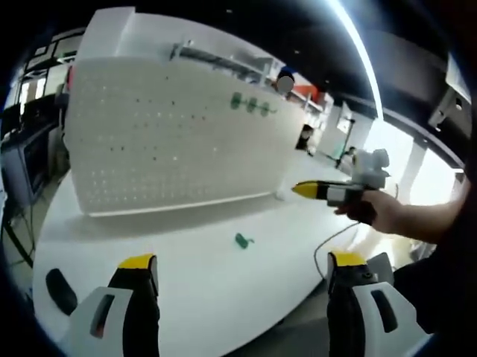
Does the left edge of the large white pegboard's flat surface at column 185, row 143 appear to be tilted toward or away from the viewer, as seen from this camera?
Toward.
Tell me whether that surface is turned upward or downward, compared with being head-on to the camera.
Down.
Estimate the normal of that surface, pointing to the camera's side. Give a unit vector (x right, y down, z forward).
[0.54, 0.49, -0.68]
